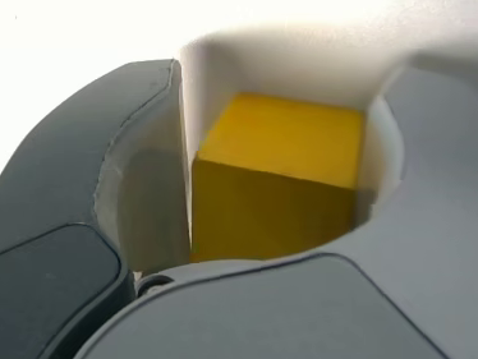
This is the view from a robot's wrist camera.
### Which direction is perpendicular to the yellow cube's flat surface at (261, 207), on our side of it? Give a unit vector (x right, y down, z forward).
x=-0.26, y=0.43, z=-0.87

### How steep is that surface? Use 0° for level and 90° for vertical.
9 deg

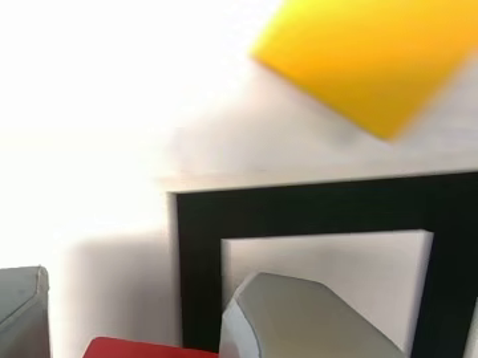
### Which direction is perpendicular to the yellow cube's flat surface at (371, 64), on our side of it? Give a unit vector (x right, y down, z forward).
x=0.05, y=0.24, z=-0.97

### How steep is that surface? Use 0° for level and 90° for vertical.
2 deg

